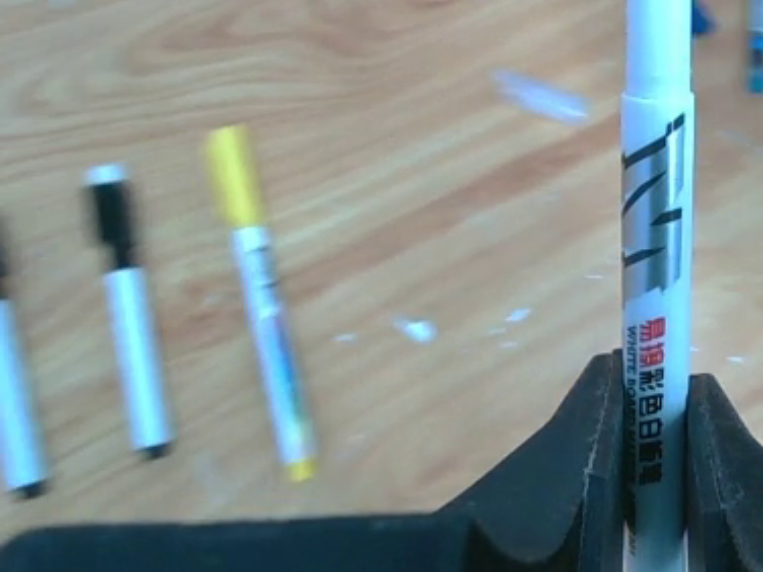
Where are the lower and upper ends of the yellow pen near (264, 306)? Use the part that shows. (304, 480) and (224, 127)
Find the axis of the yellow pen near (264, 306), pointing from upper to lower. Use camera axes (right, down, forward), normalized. [0.22, 0.96, -0.19]
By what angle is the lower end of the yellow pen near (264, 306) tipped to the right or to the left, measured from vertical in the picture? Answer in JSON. {"direction": "right", "degrees": 13}
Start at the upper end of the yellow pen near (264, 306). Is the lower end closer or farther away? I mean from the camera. Closer.
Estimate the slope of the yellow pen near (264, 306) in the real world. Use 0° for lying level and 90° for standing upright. 0°.
